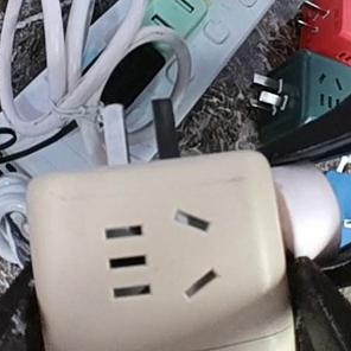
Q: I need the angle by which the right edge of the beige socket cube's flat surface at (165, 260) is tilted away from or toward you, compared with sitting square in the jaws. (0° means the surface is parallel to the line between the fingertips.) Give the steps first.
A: Normal (right, down, forward): x=0.12, y=-0.07, z=-0.99
Line between the fingertips: x=1.00, y=-0.02, z=-0.01
Result: 7° away from me.
